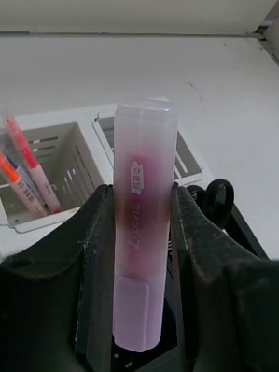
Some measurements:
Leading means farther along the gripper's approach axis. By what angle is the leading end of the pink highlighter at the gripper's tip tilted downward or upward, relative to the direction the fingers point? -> 58 degrees upward
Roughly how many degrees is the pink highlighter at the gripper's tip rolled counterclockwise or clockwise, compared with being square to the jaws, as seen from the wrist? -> 4 degrees clockwise
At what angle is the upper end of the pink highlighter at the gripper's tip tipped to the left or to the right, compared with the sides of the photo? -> 3 degrees to the right
